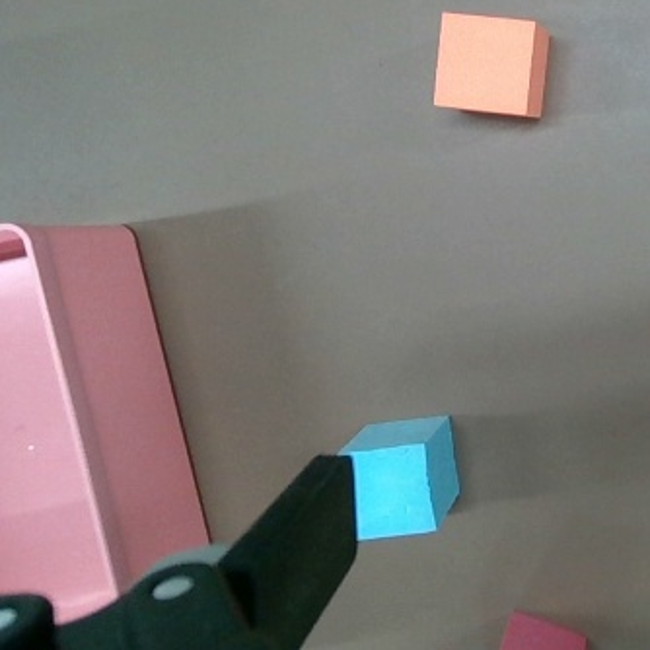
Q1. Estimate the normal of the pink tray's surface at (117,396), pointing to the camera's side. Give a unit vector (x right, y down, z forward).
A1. x=0.91, y=-0.20, z=-0.36

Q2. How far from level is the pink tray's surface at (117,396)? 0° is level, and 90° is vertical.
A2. 85 degrees

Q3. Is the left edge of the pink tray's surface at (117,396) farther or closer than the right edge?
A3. closer

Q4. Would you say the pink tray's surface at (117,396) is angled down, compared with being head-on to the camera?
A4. nope

